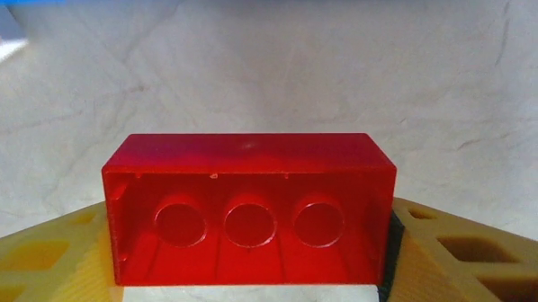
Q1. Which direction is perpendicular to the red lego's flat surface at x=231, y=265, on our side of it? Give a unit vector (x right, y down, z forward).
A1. x=0.08, y=0.37, z=-0.93

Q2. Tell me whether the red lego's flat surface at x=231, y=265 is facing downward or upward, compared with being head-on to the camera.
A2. down

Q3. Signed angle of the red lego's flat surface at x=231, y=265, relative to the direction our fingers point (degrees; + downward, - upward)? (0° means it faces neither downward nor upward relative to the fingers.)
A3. -15

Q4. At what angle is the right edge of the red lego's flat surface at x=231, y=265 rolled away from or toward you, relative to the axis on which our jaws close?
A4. 1° away

